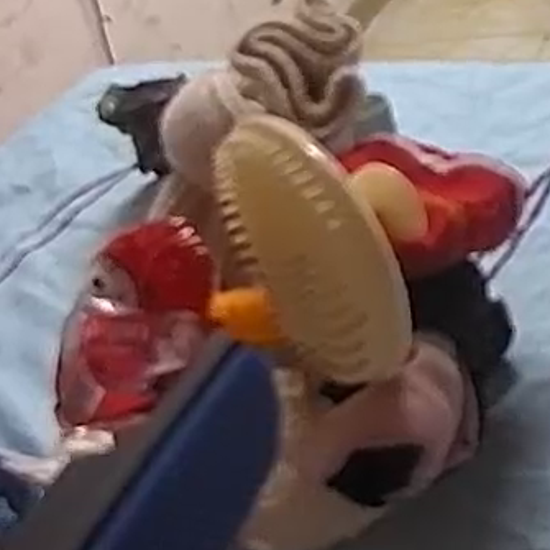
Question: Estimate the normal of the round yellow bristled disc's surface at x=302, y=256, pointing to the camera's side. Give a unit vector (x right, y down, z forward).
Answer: (-0.83, 0.42, -0.37)

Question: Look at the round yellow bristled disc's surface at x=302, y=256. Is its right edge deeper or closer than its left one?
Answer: closer

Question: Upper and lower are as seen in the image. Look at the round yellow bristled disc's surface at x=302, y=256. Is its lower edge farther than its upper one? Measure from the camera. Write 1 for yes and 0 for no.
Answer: 1

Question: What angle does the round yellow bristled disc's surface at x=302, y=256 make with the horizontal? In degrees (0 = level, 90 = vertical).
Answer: 82 deg

